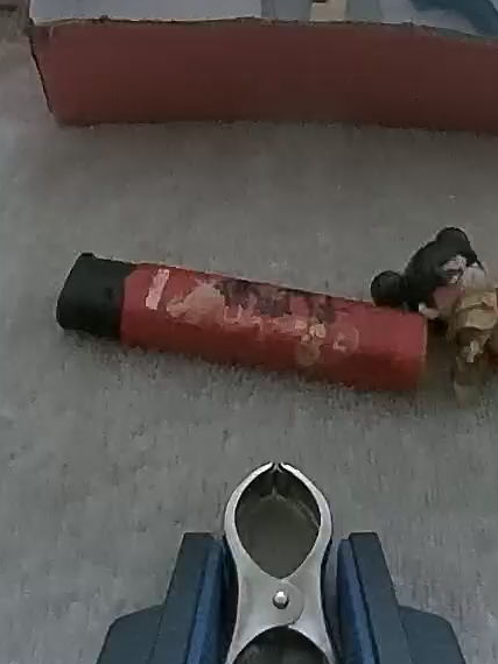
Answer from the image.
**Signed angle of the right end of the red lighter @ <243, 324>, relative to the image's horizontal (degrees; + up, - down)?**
-11

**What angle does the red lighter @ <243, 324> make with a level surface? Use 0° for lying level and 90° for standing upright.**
0 deg

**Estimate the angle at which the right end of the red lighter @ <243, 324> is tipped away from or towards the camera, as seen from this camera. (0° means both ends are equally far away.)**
6 deg towards

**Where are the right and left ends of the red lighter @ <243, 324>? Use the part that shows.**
<427, 360> and <59, 290>

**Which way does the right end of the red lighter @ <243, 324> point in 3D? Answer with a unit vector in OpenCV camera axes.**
[0.98, 0.19, -0.09]

